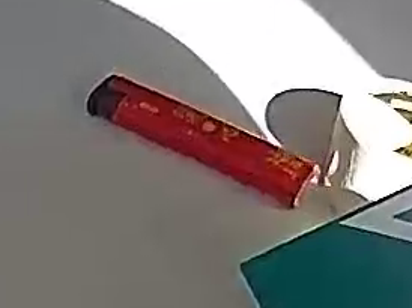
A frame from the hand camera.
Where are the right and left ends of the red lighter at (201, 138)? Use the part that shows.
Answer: (310, 188) and (89, 92)
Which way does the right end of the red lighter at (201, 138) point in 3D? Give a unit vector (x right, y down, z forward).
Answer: x=0.89, y=0.37, z=-0.25
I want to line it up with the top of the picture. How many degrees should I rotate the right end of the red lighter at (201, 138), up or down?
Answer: turn it 23° up
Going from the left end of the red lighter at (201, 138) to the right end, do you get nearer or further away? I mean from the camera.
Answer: nearer
